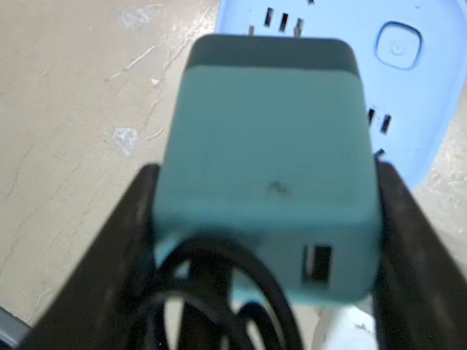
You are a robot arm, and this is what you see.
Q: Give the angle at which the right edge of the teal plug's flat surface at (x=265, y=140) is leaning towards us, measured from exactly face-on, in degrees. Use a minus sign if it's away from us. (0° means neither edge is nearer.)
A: 0
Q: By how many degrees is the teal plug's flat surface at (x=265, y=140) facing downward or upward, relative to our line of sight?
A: up by 37°
